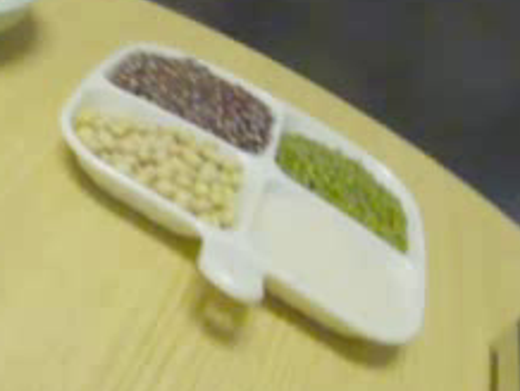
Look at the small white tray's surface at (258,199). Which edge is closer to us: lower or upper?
lower
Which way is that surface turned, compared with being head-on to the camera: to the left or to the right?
right
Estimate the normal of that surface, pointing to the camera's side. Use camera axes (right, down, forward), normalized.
x=0.51, y=-0.69, z=-0.52
